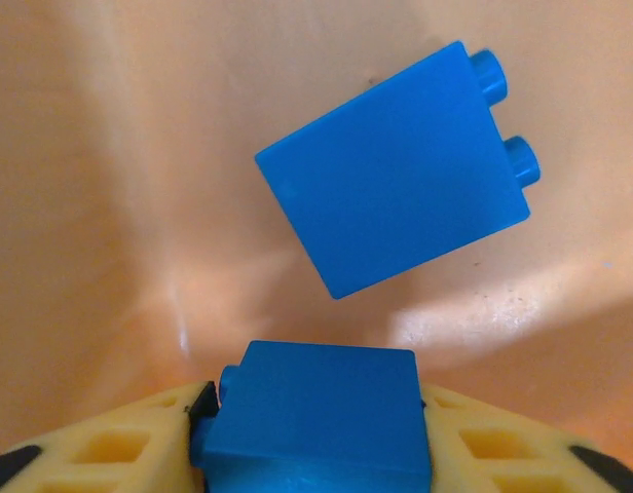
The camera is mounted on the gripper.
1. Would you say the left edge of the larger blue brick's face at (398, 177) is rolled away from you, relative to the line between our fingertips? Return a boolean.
True
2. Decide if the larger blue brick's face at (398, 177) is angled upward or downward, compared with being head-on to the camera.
Down.
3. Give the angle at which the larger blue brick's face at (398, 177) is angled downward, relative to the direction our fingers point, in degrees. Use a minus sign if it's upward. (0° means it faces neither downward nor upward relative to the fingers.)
-5
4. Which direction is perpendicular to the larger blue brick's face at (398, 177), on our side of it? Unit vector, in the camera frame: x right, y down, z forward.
[-0.14, 0.34, -0.93]
